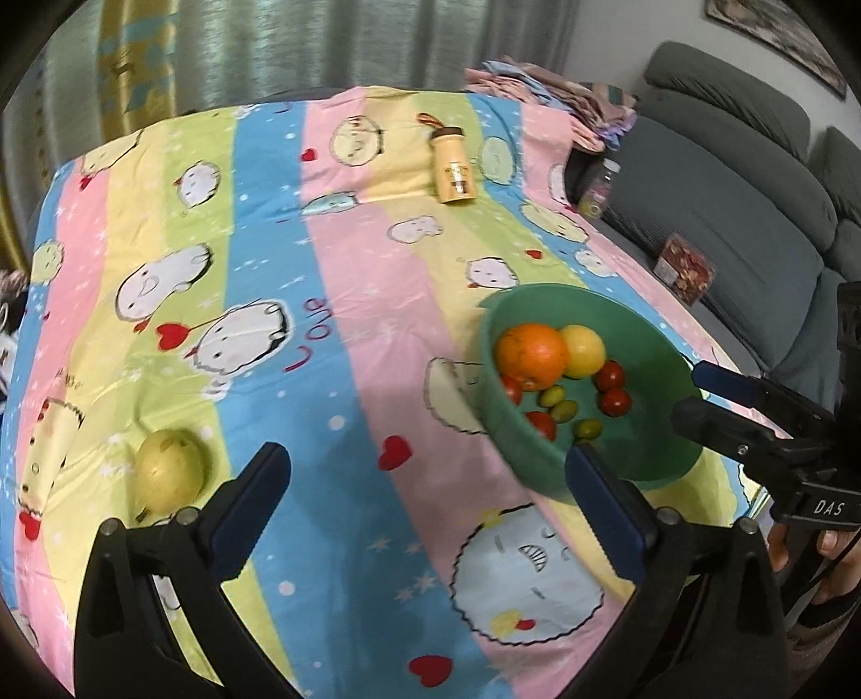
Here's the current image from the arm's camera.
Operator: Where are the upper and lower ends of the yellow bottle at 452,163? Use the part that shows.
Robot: 445,126 and 457,201
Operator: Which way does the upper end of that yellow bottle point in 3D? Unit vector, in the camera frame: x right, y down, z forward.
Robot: [-0.14, -0.96, -0.26]
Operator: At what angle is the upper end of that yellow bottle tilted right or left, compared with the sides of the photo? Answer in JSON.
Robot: {"direction": "left", "degrees": 9}
